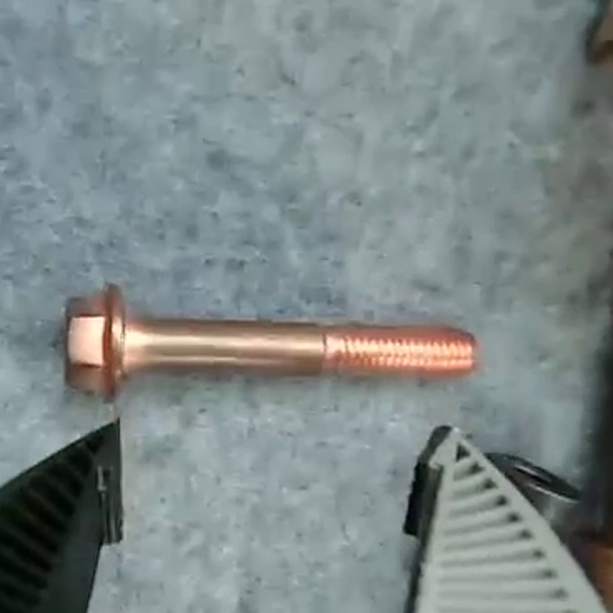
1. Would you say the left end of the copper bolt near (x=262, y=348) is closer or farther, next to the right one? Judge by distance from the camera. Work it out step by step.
Ends: left (x=66, y=344); right (x=474, y=352)
Axis, right to left (right, down, forward): x=-0.96, y=-0.03, z=-0.28
Result: closer
